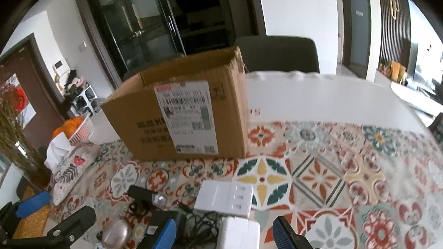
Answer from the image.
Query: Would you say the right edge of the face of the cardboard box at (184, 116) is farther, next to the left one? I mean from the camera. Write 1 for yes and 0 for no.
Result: 0
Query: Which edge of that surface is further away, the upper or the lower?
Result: lower
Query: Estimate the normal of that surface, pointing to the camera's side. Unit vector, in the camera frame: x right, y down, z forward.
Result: x=-0.16, y=0.60, z=-0.78
